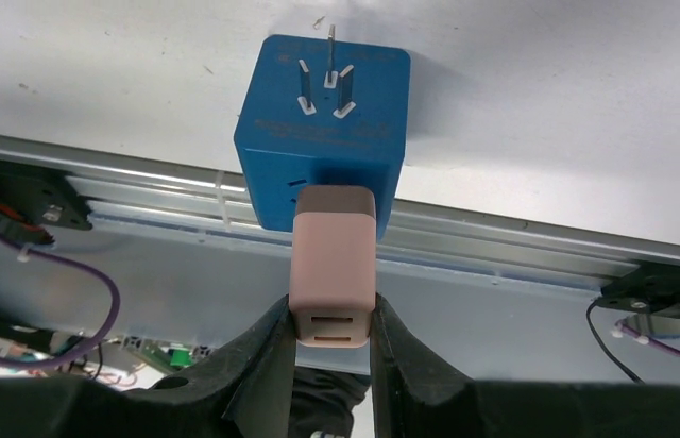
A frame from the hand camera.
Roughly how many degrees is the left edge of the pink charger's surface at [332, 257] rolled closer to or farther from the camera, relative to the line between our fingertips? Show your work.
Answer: Normal (right, down, forward): x=-0.01, y=-0.33, z=-0.94
Line between the fingertips: x=1.00, y=0.00, z=-0.03
Result: 1° closer
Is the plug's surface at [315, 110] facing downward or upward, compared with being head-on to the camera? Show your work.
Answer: Normal (right, down, forward): x=0.07, y=-0.49, z=-0.87
Result: up
